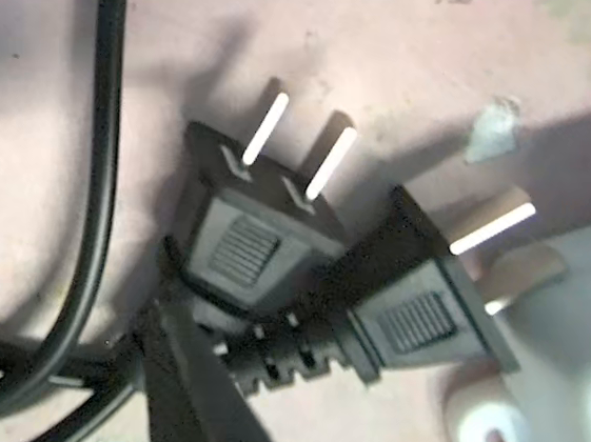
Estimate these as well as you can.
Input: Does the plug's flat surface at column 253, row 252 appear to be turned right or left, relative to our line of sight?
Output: Right
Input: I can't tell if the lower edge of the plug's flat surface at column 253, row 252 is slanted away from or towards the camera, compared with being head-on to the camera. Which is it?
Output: Away
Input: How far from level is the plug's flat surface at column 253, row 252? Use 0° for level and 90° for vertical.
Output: 7 deg
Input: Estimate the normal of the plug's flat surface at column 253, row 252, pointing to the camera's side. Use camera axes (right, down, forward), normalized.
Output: x=0.32, y=0.60, z=-0.73
